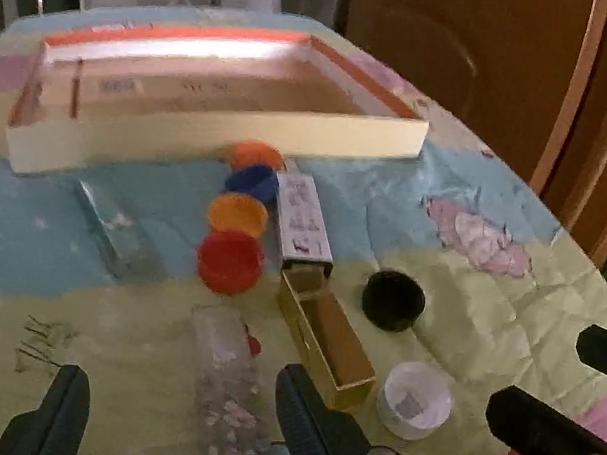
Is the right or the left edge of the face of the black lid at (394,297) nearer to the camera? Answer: The left edge
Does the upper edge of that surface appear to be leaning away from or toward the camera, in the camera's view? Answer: Away from the camera
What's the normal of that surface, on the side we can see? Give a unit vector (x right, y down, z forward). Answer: [0.18, -0.65, -0.74]
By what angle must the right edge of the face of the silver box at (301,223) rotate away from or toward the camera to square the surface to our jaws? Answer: Turn it toward the camera by 2°
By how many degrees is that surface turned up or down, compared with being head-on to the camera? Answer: Up by 53°
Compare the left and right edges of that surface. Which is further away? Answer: The right edge
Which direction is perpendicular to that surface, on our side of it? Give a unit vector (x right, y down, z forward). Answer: [0.23, -0.77, -0.60]
